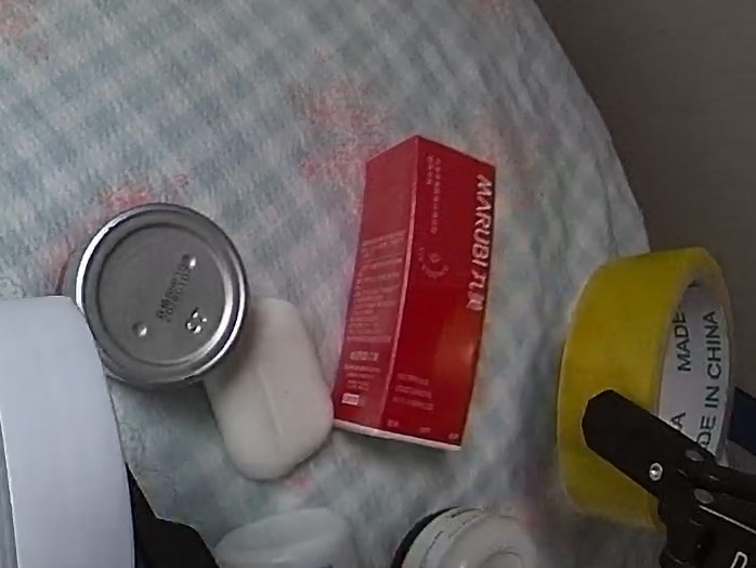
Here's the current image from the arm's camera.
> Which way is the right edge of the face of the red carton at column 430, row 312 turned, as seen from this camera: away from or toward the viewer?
away
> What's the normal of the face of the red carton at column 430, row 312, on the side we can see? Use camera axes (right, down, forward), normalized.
(0.51, -0.09, -0.85)
